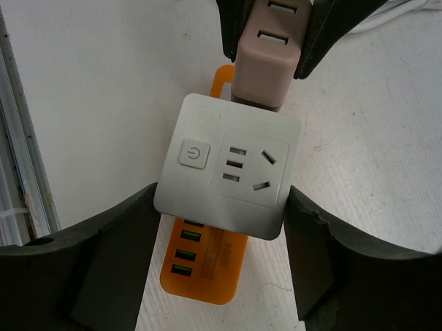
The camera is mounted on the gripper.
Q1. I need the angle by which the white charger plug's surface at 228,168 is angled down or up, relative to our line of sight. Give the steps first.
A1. Normal (right, down, forward): (-0.02, -0.17, -0.98)
Result: 9 degrees up

